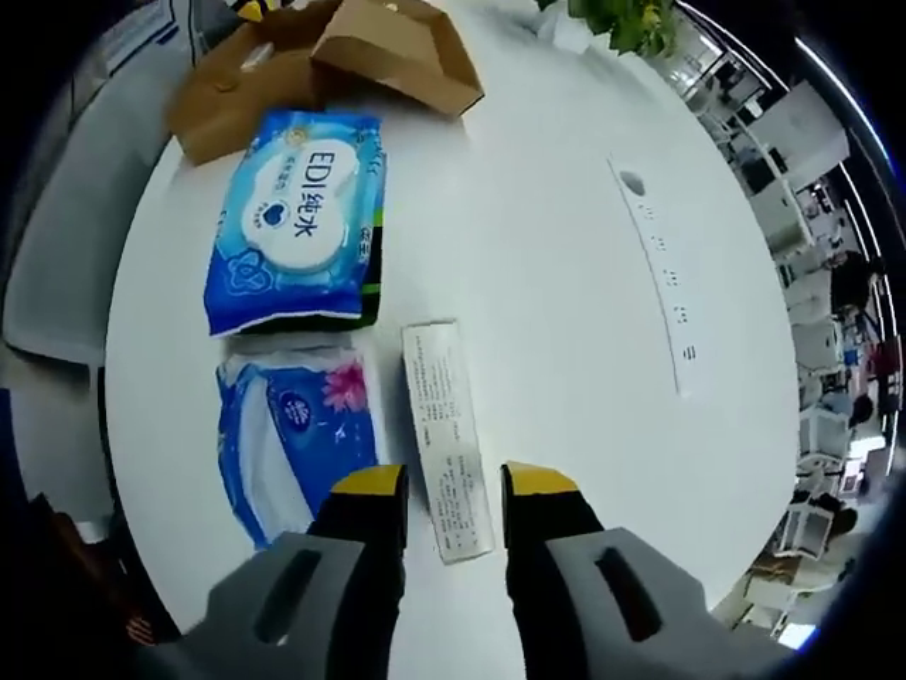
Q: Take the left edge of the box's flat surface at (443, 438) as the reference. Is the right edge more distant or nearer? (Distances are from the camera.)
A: More distant.
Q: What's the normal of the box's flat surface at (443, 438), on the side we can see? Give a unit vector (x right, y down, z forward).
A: [0.24, -0.21, -0.95]
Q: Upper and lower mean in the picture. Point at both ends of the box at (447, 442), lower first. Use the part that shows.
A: (472, 559) and (425, 324)
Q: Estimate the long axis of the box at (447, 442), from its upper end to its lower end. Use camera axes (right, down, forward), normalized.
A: [0.18, 0.97, -0.16]
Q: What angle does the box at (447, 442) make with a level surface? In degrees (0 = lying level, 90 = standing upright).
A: 0 deg.
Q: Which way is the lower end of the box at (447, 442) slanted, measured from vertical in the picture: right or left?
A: Right.
